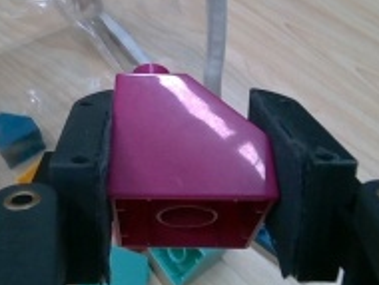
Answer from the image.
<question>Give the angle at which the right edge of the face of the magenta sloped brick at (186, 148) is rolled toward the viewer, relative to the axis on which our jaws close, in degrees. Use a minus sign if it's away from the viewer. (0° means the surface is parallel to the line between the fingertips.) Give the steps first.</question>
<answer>Normal (right, down, forward): [0.04, -0.60, -0.80]
Line between the fingertips: [0.99, 0.00, 0.11]
Result: 3</answer>
